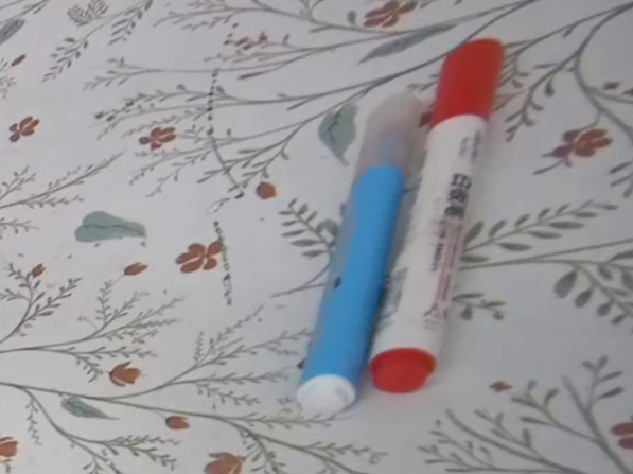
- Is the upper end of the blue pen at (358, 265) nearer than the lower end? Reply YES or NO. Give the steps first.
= Ends: upper (399, 94); lower (321, 415)
Axis, lower to upper (right, down, forward): x=0.08, y=-0.63, z=0.77
Result: NO
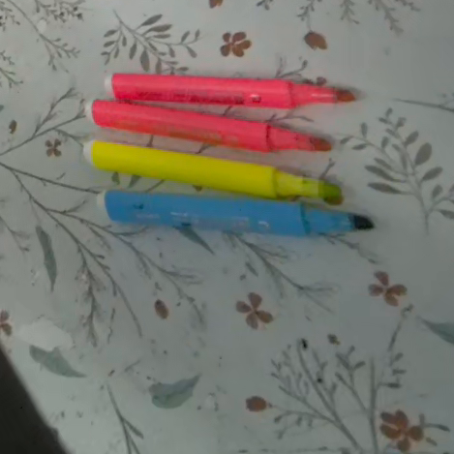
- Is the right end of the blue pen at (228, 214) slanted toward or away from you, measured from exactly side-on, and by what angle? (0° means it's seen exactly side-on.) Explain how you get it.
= Ends: right (374, 226); left (105, 204)
Axis, left to right (right, down, forward): x=0.98, y=-0.03, z=-0.20
Result: toward me by 12°
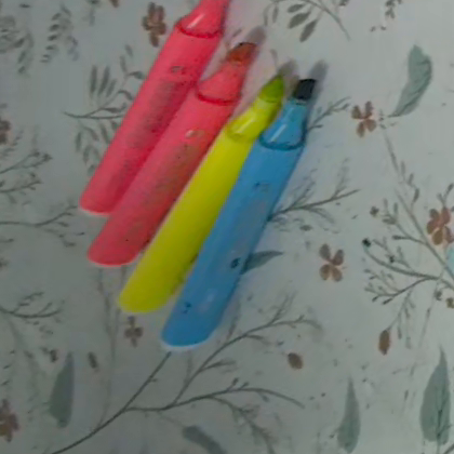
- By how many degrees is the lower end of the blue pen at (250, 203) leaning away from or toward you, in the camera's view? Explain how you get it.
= Ends: lower (178, 348); upper (312, 79)
Axis, upper to lower (right, down, forward): x=-0.23, y=0.69, z=0.69
Result: away from me by 43°
